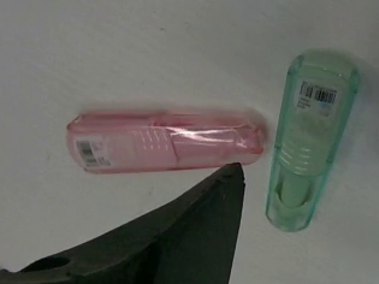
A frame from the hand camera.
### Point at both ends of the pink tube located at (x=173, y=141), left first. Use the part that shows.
(x=65, y=142) and (x=267, y=139)

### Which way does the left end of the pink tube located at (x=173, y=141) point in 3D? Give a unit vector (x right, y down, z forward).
[-0.91, 0.01, 0.41]

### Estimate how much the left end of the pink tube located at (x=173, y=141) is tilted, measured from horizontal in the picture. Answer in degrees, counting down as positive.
1

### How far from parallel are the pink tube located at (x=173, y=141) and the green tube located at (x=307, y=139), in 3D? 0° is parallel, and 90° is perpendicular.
73°

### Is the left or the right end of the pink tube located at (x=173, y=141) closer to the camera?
the right end

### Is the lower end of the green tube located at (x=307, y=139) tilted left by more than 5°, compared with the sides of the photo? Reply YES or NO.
YES

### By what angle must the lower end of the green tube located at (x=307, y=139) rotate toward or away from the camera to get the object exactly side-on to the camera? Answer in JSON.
{"turn": "toward", "degrees": 34}

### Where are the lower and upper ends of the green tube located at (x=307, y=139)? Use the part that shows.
(x=285, y=231) and (x=328, y=49)

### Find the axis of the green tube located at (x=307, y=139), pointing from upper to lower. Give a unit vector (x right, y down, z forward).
[-0.06, 0.81, 0.58]

